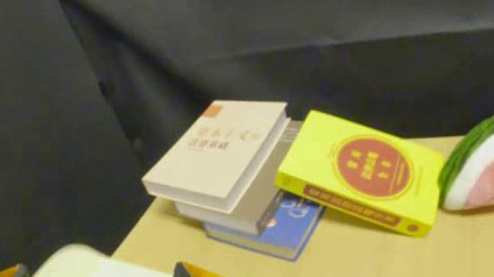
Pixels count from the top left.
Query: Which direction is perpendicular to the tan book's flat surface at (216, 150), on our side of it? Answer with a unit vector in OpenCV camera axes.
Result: (-0.24, -0.77, -0.59)
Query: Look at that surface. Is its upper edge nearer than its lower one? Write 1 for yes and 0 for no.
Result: 0
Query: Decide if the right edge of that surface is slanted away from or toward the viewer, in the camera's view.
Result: toward
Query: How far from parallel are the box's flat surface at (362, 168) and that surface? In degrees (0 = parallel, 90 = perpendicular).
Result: 20°
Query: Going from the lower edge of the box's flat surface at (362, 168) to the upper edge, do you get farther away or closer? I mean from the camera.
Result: farther away
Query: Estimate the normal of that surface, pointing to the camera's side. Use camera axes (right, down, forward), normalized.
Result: (0.06, -0.66, -0.75)
